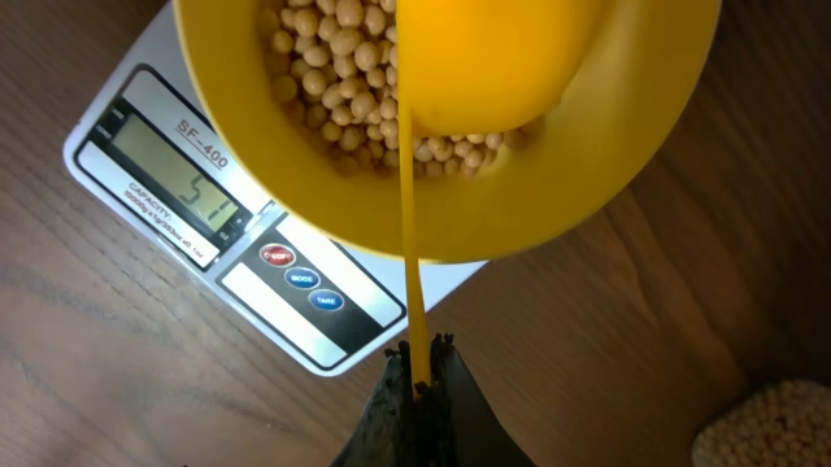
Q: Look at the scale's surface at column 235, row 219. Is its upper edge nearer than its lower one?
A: Yes
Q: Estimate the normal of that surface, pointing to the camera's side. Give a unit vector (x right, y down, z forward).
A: (-0.04, 0.40, -0.92)
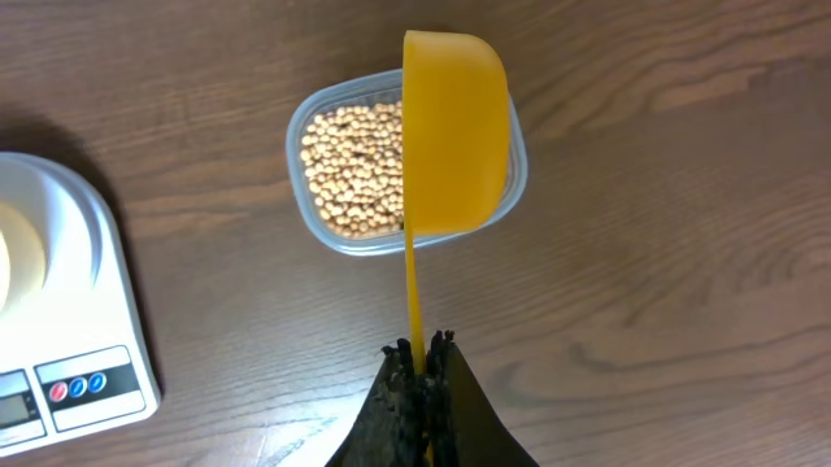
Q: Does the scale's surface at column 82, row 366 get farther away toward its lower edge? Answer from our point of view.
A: Yes
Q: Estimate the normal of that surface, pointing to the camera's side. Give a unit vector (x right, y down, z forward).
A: (0.12, 0.09, -0.99)
